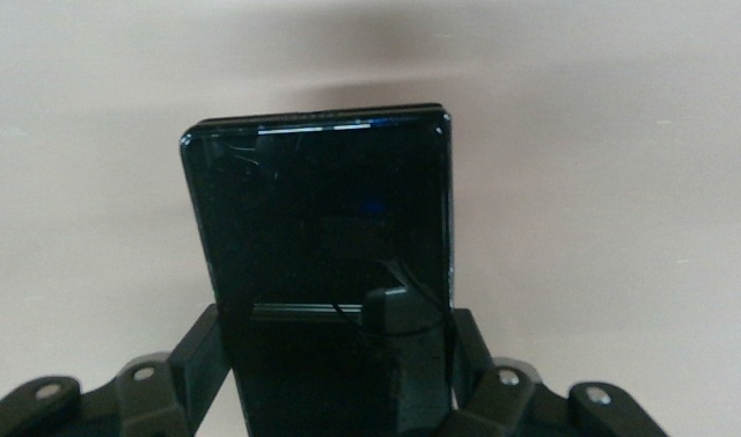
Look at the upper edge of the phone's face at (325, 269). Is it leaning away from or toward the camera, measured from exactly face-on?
toward the camera
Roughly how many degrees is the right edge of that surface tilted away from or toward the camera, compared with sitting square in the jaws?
toward the camera by 3 deg
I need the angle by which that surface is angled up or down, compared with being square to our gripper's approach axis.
down by 12 deg
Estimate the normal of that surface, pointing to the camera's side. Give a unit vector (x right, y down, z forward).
x=-0.04, y=0.44, z=-0.90
